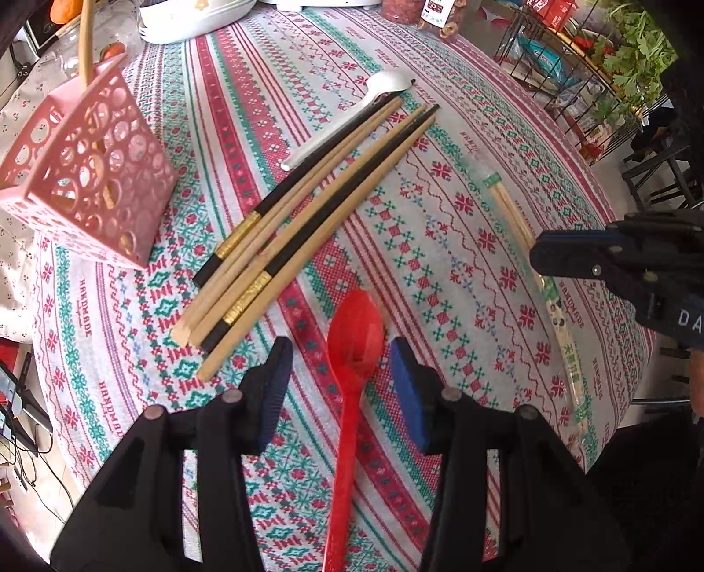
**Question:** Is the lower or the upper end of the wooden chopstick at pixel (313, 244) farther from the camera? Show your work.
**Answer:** Ends: lower (199, 379); upper (435, 117)
Axis, upper to lower (right, down, forward): (-0.59, 0.75, -0.28)
Result: upper

